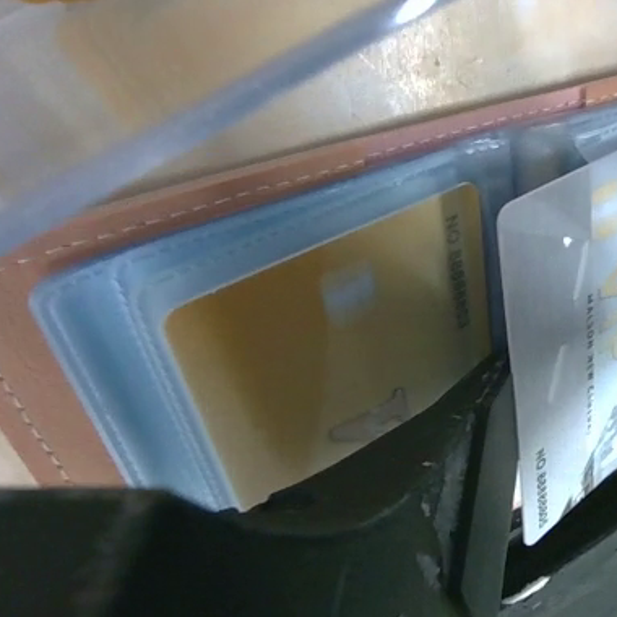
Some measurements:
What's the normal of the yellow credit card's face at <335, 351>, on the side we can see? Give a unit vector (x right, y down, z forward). (0.30, 0.44, -0.85)
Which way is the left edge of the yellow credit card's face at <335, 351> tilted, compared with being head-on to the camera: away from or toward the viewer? Toward the viewer
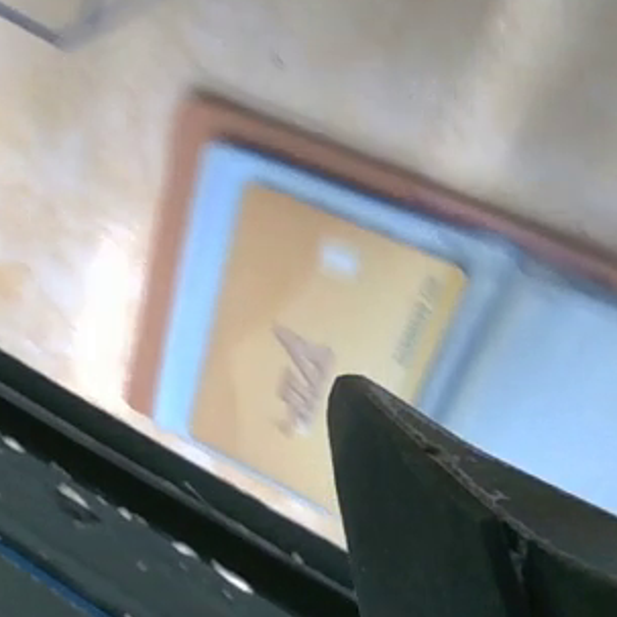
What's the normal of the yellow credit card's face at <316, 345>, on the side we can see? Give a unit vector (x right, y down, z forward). (-0.39, 0.46, -0.80)
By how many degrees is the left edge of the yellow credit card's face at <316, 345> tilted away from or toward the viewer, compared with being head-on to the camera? 26° away from the viewer
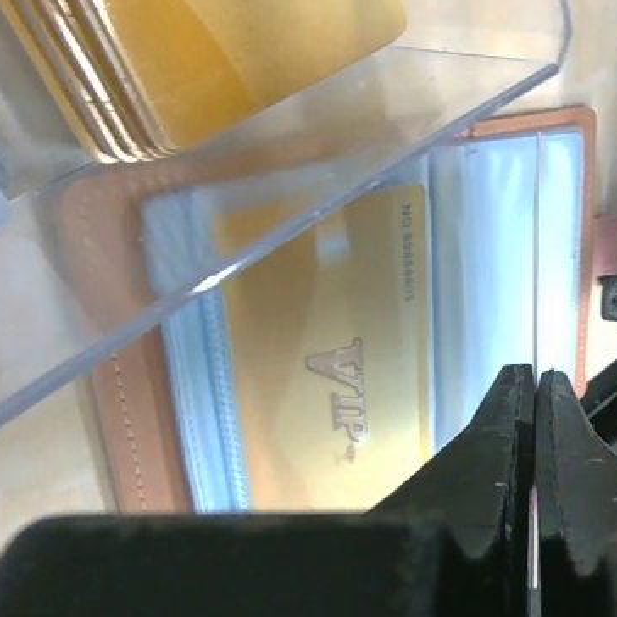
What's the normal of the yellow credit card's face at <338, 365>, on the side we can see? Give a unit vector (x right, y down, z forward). (0.54, 0.26, -0.80)
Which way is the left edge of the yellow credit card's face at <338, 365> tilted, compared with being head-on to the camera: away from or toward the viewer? Toward the viewer
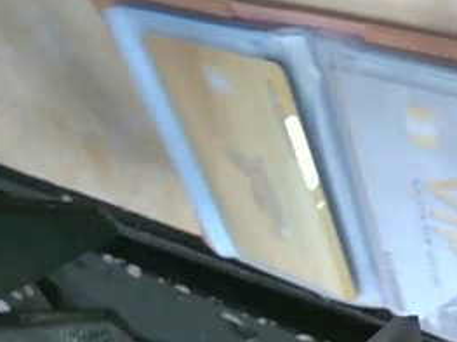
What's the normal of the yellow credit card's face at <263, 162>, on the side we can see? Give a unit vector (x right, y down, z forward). (-0.71, 0.54, -0.45)
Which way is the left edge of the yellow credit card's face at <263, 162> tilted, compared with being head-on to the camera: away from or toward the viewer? Away from the viewer
